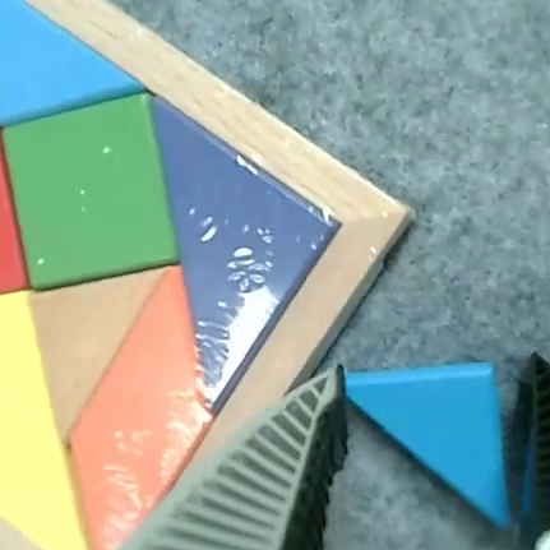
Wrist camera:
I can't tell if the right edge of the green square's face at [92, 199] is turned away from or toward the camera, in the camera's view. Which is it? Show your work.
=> Normal (right, down, forward): [-0.34, 0.05, -0.94]
Result: Toward.
